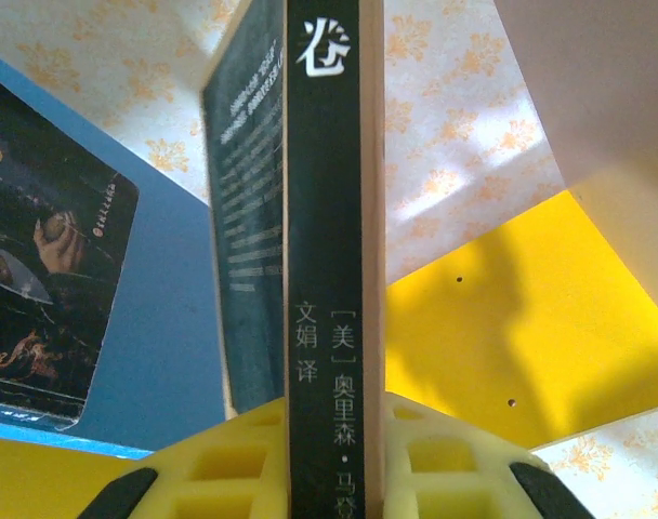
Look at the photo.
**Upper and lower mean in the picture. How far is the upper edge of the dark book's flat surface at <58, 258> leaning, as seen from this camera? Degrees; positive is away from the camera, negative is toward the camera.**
30

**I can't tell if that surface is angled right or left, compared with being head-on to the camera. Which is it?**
Right.

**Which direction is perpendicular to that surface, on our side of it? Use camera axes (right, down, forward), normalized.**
(0.80, -0.45, -0.40)

